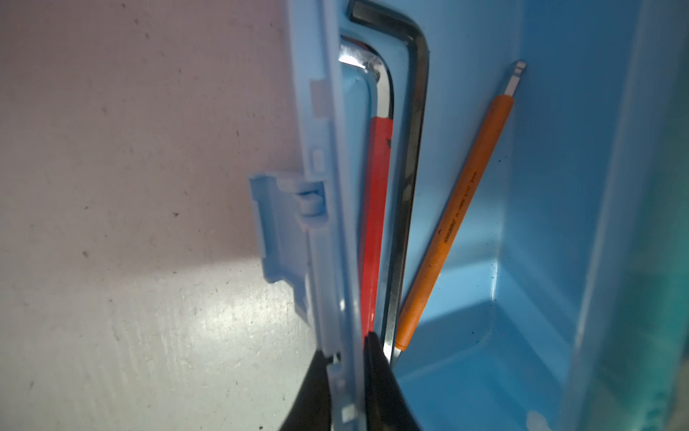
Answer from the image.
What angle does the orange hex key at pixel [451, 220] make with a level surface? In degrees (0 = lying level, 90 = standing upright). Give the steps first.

Ends: upper [520, 60]; lower [392, 356]
Axis, lower to upper (right, down, forward): [0.37, -0.92, -0.15]
Up: [0.33, 0.25, -0.91]
Result: 2°.

